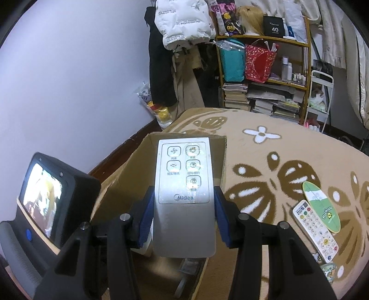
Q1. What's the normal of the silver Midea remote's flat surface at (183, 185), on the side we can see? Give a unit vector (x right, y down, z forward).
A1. [-0.11, -0.49, -0.87]

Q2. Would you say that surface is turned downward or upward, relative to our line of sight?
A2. up

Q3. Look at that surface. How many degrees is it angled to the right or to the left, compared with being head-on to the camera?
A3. left by 7°

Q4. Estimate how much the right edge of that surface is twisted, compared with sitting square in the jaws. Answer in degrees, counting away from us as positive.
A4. -7

